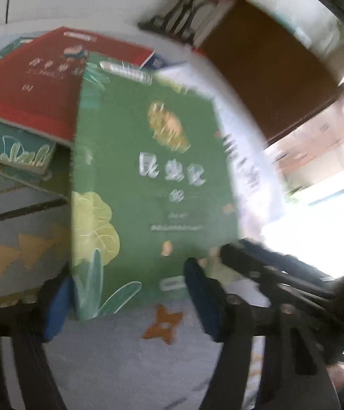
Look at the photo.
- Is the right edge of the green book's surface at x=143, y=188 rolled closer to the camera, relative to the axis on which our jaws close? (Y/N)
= N
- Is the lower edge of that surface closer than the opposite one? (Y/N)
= Y
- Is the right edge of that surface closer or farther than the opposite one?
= Farther.
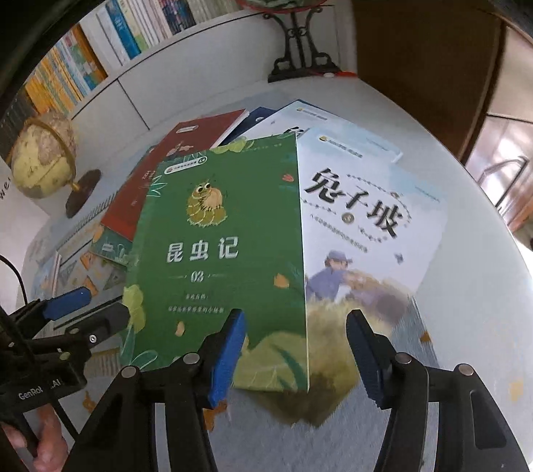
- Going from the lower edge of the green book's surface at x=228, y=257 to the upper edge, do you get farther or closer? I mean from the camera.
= Farther.
